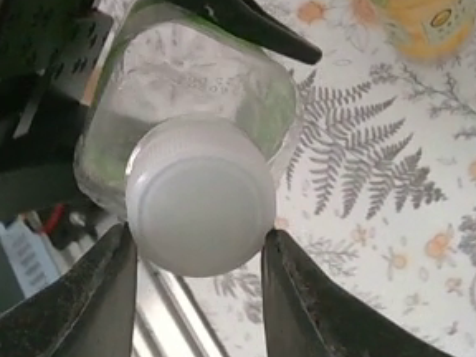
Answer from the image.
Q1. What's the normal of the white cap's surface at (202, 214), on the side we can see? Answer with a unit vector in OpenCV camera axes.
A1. (0.14, 0.33, -0.93)

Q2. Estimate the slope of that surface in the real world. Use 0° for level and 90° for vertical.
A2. 47 degrees

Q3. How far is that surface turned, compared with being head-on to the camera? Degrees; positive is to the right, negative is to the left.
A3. 5

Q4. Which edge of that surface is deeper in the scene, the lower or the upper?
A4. lower

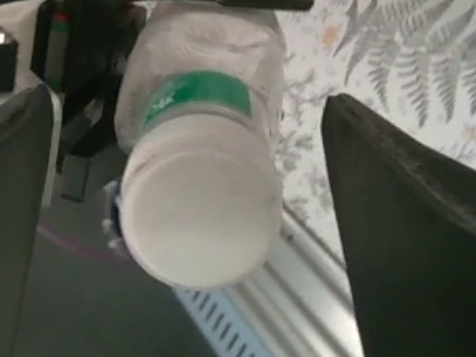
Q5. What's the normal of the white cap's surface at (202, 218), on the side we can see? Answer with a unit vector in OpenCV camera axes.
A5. (0.06, 0.42, -0.91)

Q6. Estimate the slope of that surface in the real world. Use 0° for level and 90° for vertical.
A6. 55 degrees

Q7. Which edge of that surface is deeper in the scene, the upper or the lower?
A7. lower

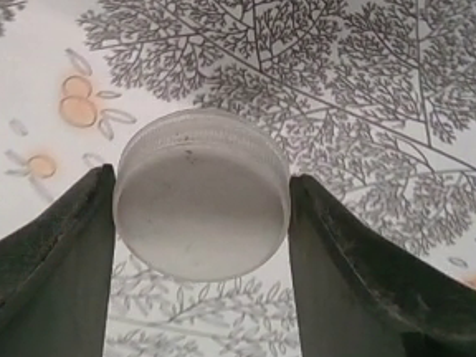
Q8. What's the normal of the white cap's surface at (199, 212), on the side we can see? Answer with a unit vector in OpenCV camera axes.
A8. (0.03, 0.59, -0.81)

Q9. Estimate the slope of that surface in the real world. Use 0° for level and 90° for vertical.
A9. 8 degrees

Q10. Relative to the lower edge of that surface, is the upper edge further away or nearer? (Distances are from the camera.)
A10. nearer

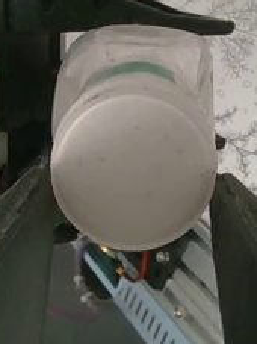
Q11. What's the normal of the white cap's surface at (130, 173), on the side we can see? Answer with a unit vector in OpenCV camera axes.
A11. (-0.03, 0.43, -0.90)

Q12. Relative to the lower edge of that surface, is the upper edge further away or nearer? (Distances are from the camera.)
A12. nearer

